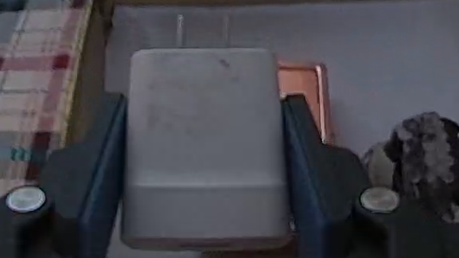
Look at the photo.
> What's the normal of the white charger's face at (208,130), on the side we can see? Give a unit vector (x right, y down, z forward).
(0.01, -0.44, -0.90)
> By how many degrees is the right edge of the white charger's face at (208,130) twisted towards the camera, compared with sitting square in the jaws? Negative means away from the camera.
3
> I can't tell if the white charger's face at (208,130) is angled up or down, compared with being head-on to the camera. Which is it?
Up.
